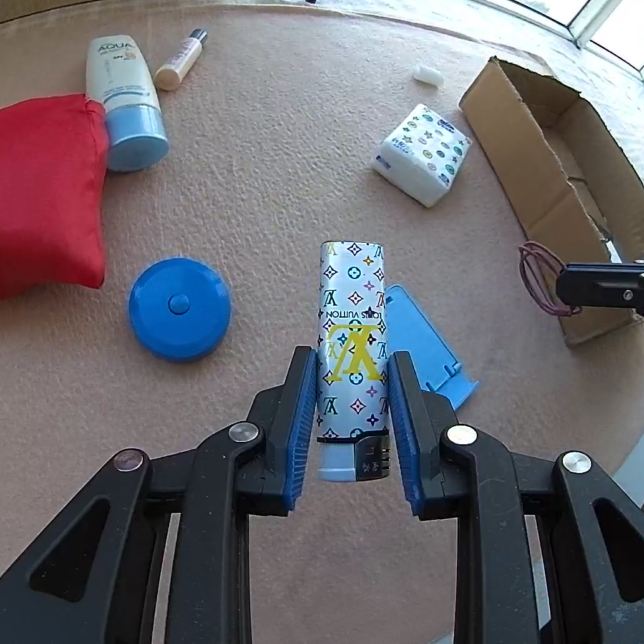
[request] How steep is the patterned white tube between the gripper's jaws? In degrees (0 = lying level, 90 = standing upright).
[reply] 2 degrees
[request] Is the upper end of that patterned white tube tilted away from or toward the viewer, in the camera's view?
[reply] away
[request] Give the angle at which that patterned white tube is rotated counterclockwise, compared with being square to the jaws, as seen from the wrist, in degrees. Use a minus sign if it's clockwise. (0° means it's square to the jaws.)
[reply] 2
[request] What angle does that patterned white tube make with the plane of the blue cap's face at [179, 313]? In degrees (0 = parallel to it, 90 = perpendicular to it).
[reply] 2 degrees
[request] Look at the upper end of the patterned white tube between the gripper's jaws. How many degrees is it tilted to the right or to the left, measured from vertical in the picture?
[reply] left by 1 degree
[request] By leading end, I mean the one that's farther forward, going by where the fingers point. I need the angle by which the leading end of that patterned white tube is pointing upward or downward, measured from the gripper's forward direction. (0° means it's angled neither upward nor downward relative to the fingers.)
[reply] up by 48 degrees
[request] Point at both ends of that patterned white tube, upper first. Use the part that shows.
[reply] [350, 241] and [355, 481]
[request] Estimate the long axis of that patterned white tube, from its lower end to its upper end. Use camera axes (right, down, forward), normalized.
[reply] x=0.01, y=-0.96, z=0.29
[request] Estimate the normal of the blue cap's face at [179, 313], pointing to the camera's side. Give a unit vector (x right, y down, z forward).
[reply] x=0.30, y=-0.31, z=-0.90
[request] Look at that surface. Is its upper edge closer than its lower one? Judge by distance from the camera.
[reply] no
